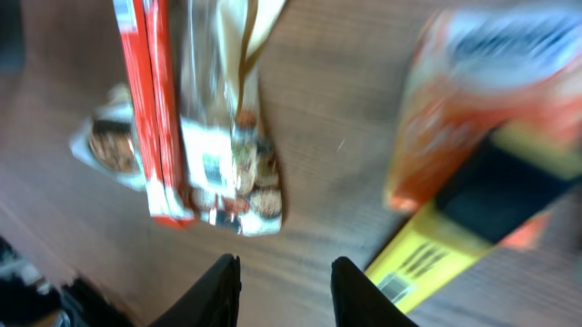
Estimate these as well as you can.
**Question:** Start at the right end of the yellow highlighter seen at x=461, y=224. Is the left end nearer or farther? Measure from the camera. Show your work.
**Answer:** Ends: left x=383, y=295; right x=552, y=140
Axis, right to left (right, down, forward): (-0.24, 0.71, 0.66)
Result: Farther

